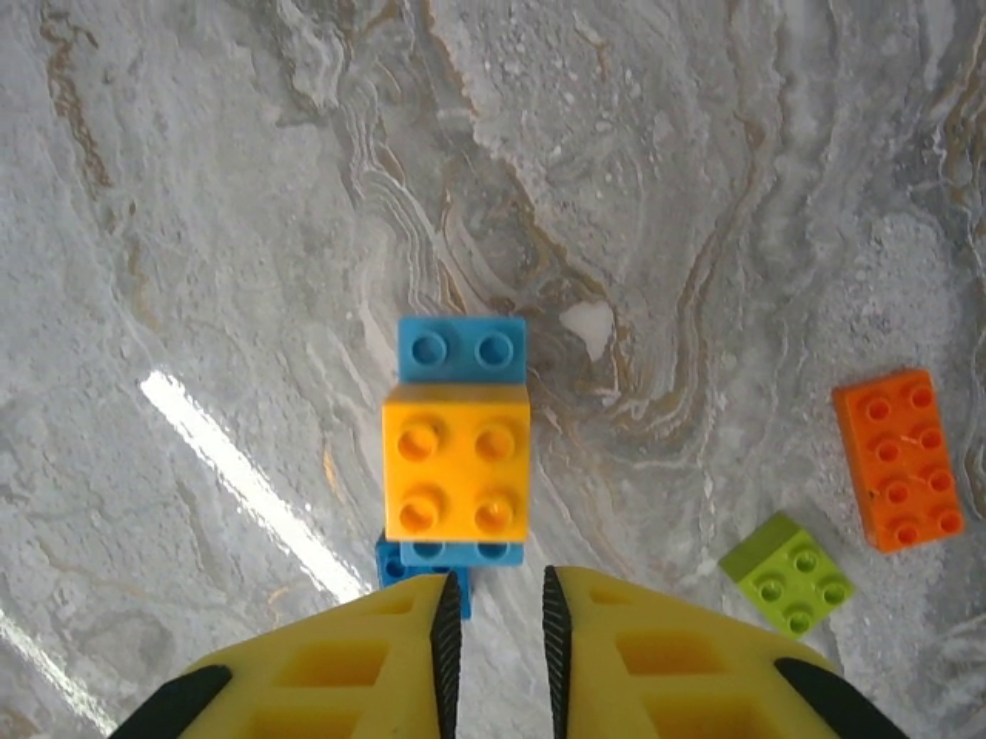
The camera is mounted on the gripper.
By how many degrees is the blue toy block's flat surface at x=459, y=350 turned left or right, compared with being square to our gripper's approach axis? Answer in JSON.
{"direction": "left", "degrees": 1}
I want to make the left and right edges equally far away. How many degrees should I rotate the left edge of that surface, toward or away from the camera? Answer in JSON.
{"turn": "toward", "degrees": 4}
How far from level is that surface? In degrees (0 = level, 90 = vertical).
7°
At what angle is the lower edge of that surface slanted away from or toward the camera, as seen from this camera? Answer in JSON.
{"direction": "toward", "degrees": 3}
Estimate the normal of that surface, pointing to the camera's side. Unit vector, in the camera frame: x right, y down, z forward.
(-0.02, -0.02, -1.00)
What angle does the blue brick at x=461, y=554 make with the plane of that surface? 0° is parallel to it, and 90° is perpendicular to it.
7°
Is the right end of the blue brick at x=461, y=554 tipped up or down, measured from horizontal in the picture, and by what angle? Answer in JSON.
{"direction": "none", "degrees": 0}
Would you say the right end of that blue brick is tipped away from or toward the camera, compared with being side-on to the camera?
toward
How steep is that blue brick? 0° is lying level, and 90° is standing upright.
7°
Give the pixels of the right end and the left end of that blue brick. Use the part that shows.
x=523, y=554 and x=399, y=554
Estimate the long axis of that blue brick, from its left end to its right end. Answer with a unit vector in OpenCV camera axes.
(0.99, -0.04, -0.14)
